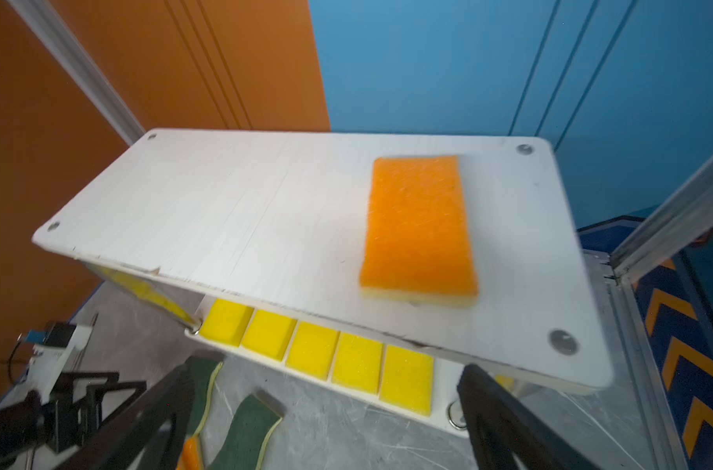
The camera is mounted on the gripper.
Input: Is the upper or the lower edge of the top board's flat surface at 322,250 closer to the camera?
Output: Lower.
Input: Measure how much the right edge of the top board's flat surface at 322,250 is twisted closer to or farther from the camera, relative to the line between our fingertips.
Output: Closer by 11 degrees.
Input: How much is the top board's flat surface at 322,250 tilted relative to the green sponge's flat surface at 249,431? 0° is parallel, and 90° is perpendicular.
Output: 1 degree.
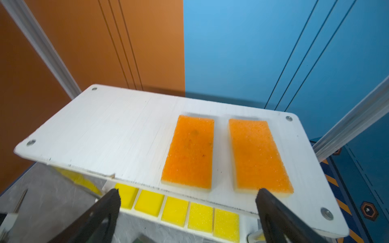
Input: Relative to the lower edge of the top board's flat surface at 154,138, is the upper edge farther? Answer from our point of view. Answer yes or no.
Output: Yes.
